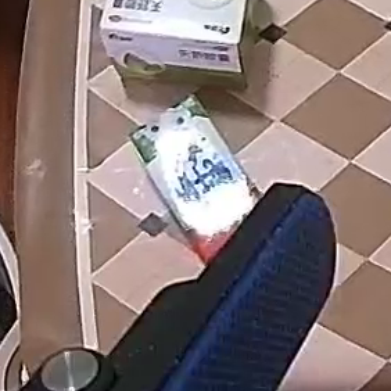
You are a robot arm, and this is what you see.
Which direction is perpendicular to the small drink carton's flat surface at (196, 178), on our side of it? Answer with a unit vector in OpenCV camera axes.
[-0.15, -0.32, -0.94]
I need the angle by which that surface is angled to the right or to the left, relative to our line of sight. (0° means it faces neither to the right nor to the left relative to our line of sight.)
9° left.
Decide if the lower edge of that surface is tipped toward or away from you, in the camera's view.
Toward.
